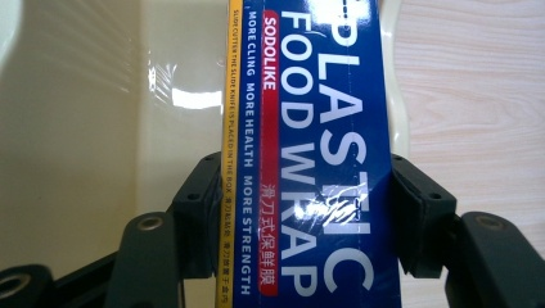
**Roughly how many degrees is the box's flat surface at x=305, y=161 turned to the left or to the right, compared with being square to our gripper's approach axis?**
right by 5 deg

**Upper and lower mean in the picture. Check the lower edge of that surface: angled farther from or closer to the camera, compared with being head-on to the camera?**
closer

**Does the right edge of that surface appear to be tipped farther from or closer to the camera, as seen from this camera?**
farther

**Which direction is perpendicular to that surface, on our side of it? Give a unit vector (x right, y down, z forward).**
(0.08, -0.22, -0.97)

